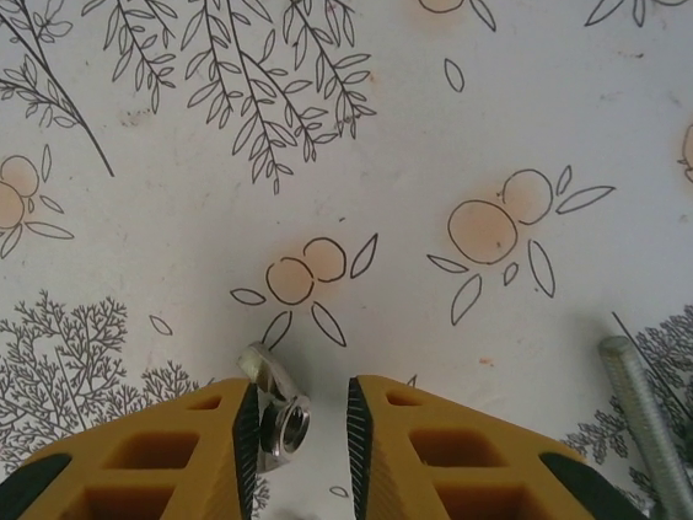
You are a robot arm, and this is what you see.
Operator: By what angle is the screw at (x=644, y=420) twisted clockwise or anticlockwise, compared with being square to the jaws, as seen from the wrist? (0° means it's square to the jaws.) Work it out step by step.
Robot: Ends: upper (x=613, y=336); lower (x=683, y=519)
Axis, lower to upper (right, down, forward): x=-0.38, y=-0.90, z=-0.21
Fingers: x=-0.08, y=-0.51, z=0.86
Result: 24 degrees anticlockwise
